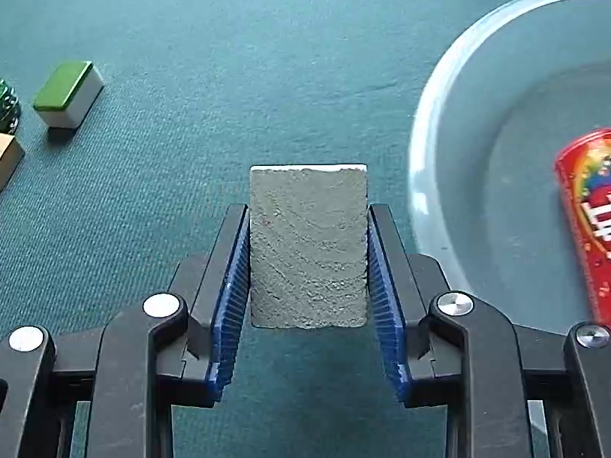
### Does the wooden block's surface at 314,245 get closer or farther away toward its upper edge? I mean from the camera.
closer

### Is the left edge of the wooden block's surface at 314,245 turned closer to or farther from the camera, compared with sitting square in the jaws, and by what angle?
3 degrees farther from the camera

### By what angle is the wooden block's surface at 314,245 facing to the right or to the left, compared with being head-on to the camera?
3 degrees to the left

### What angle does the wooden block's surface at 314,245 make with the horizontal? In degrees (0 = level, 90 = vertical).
36 degrees

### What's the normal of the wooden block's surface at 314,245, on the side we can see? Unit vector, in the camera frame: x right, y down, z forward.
[-0.07, 0.12, -0.99]

